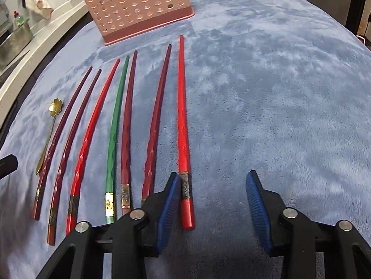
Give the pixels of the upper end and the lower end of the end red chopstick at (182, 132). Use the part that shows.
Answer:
(181, 35) and (189, 230)
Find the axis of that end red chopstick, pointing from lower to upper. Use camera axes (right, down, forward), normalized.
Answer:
(-0.04, -0.84, 0.54)
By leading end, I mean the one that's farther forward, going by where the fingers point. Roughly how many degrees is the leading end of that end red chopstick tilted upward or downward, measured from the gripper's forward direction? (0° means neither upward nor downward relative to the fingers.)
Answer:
40° upward
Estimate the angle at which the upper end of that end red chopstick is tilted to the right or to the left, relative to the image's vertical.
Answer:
2° to the left
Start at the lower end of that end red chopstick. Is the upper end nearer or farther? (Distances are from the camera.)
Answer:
farther
